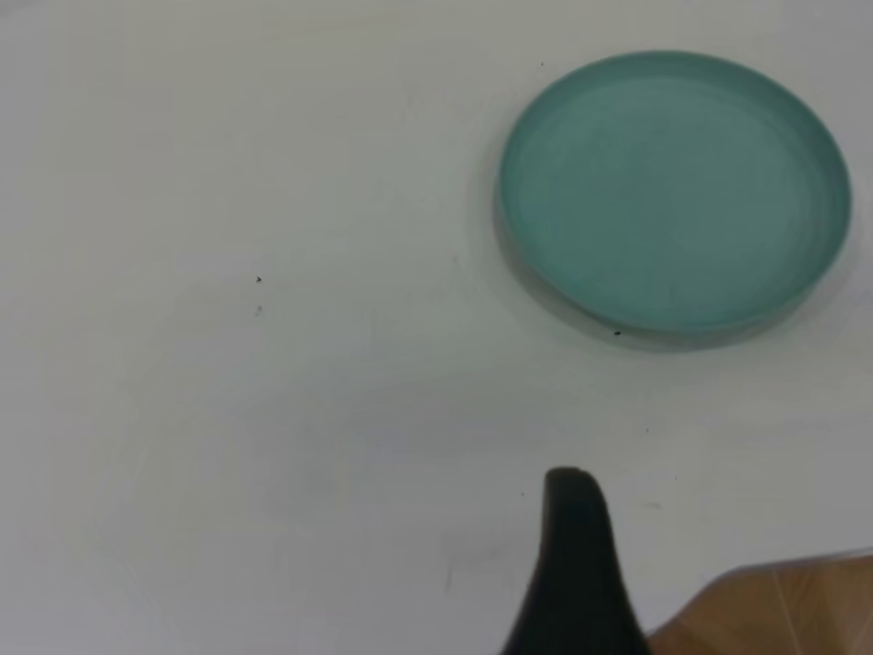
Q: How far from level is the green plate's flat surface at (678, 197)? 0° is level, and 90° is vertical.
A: 0 deg
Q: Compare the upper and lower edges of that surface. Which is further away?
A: upper
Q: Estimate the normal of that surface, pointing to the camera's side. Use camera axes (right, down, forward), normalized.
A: x=-0.07, y=-0.44, z=-0.89
